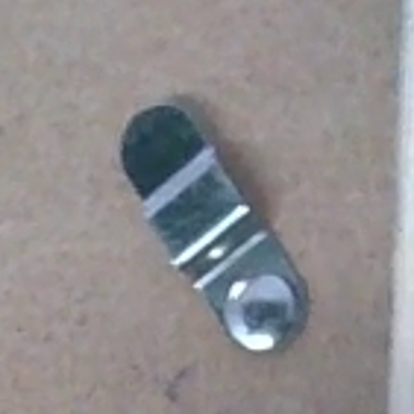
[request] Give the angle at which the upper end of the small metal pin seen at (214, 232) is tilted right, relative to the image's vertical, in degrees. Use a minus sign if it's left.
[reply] -34
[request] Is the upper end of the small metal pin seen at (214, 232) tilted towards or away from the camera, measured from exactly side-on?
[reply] away
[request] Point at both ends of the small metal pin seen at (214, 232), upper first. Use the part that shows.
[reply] (136, 115) and (288, 342)
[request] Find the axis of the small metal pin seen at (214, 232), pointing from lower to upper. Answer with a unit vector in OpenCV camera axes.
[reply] x=-0.51, y=-0.73, z=0.46
